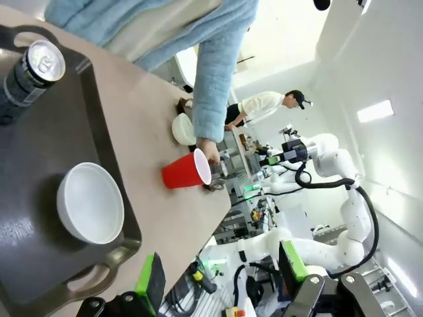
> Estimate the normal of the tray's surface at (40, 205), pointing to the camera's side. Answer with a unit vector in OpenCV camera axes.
[0.92, -0.32, -0.25]
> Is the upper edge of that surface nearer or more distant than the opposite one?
more distant
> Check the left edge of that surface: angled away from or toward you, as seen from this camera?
toward me
